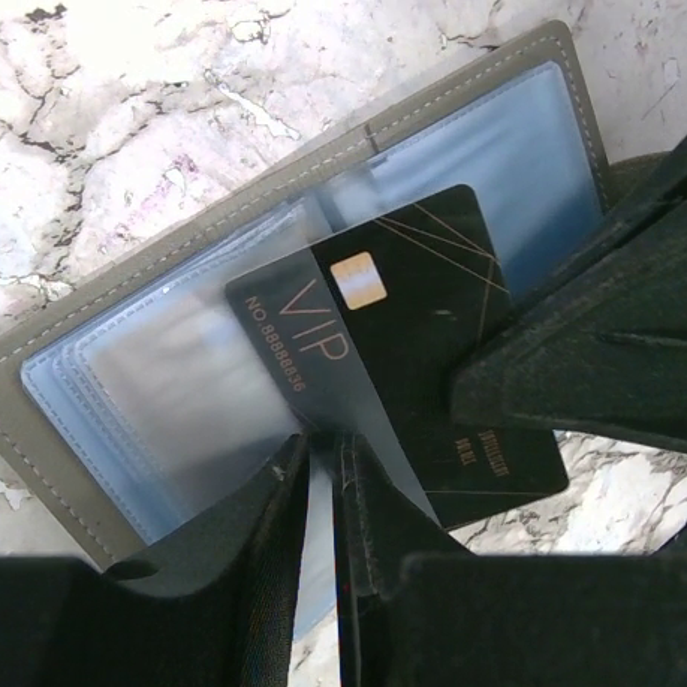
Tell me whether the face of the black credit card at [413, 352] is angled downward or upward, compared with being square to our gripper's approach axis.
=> Up
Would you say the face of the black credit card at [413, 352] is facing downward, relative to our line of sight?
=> Yes
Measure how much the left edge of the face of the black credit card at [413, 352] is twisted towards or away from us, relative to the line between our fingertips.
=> 2 degrees towards
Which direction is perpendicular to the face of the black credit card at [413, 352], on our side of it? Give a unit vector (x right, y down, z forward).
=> (0.03, 0.35, -0.94)
